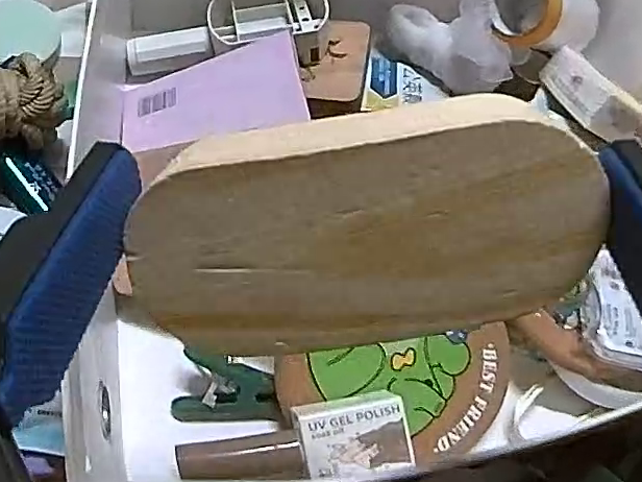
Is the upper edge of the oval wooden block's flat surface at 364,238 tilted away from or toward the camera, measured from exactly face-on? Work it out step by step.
Normal (right, down, forward): x=-0.04, y=0.44, z=-0.90
Result: Toward
